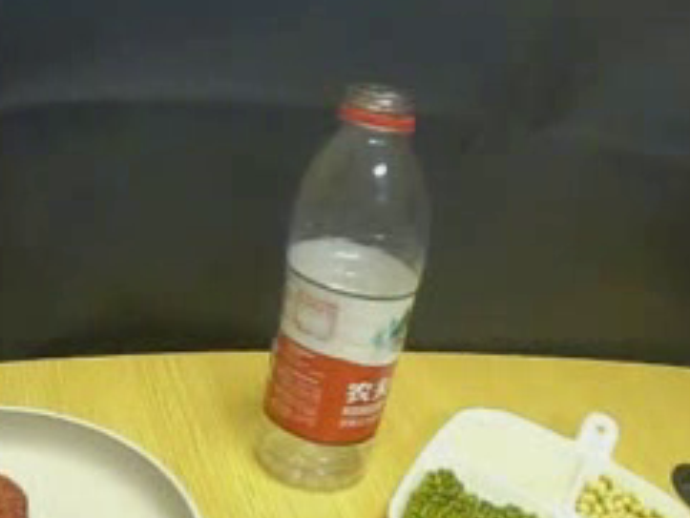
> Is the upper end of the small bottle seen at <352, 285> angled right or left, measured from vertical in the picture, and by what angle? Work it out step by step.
Ends: upper <378, 84>; lower <307, 487>
Result: Right by 10 degrees
